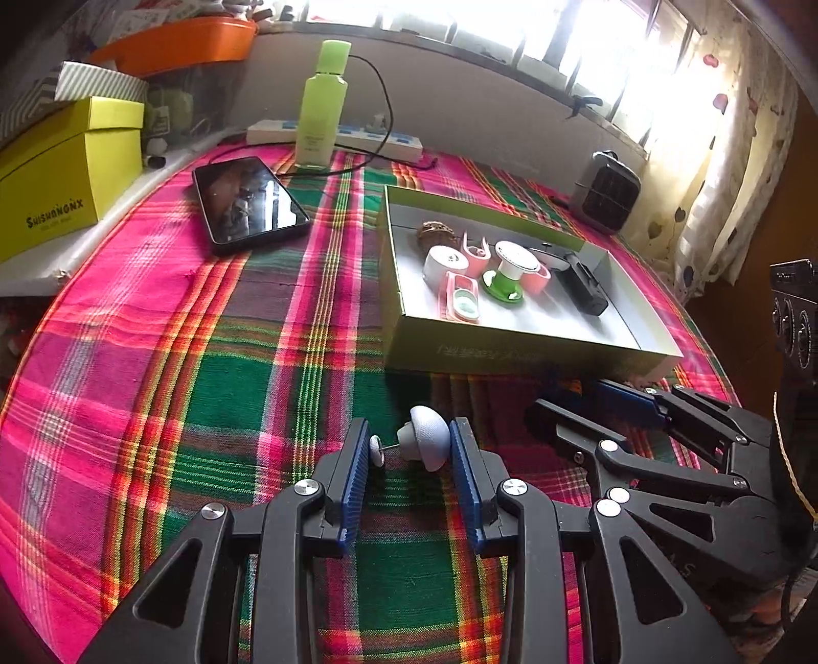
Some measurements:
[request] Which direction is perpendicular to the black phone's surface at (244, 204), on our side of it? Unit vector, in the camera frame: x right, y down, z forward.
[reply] (0.27, -0.62, -0.74)
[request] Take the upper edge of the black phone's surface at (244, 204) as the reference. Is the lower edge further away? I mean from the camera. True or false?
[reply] false
